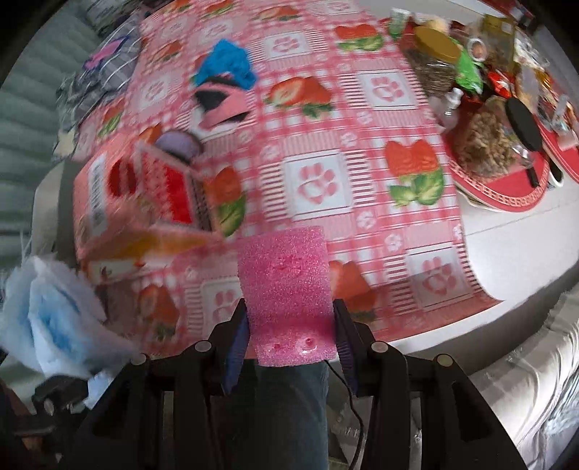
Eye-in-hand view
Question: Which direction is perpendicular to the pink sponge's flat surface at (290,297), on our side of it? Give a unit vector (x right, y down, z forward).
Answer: x=-0.08, y=-0.01, z=-1.00

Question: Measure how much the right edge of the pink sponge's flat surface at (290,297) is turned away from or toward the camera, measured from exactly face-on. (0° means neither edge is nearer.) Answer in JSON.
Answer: {"direction": "toward", "degrees": 5}

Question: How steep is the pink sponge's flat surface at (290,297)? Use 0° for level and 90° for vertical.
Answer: 4°

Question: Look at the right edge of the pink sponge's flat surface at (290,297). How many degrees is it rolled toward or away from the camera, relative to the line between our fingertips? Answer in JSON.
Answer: {"direction": "toward", "degrees": 4}

